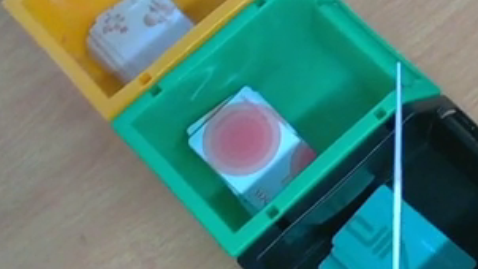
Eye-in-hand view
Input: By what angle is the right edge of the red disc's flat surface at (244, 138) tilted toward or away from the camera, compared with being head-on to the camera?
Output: 13 degrees toward
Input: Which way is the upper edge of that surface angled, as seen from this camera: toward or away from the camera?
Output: away
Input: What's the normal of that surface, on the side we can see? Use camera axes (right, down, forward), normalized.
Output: (-0.22, -0.37, -0.90)
